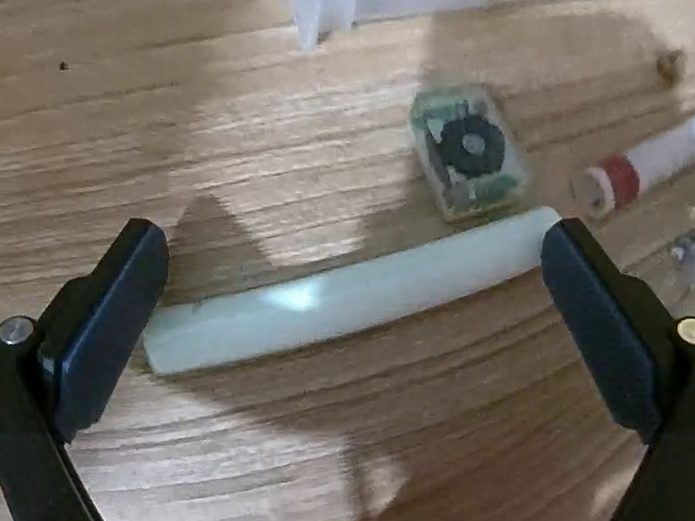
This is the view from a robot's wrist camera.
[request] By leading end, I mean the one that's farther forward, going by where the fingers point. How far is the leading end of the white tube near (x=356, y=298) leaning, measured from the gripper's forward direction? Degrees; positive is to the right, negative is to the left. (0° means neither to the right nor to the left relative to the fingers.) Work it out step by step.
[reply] Ends: right (x=562, y=223); left (x=144, y=347)
Axis, left to right (right, down, forward): (0.95, -0.28, 0.14)
Fingers: (0.00, -0.57, 0.82)
Result: 74
